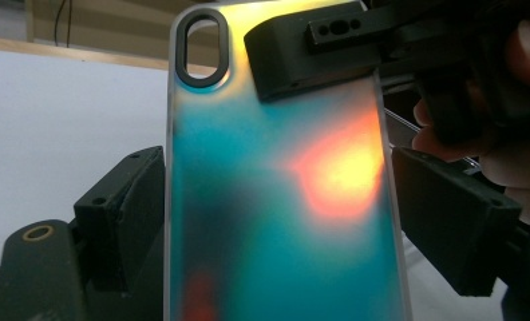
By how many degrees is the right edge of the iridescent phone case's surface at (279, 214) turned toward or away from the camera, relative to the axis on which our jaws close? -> Toward the camera by 3°.
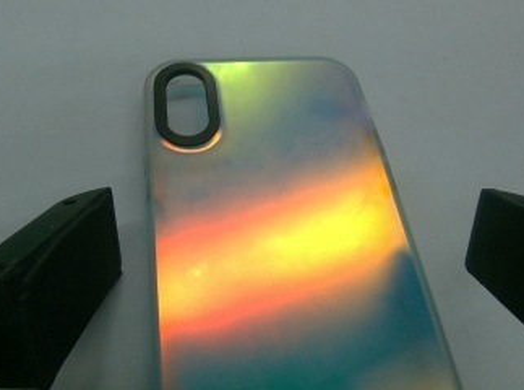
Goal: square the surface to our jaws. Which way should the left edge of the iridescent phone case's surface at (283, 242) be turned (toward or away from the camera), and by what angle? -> Turn it away from the camera by 7°.
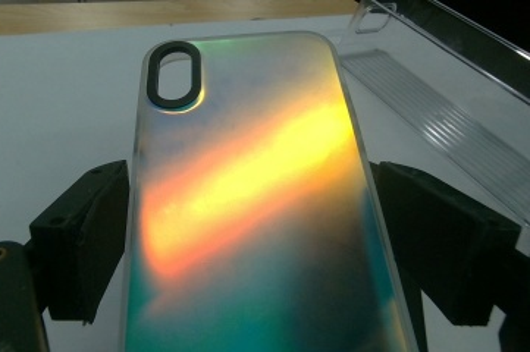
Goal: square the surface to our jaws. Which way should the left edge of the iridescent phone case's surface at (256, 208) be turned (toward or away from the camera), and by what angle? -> 0°.
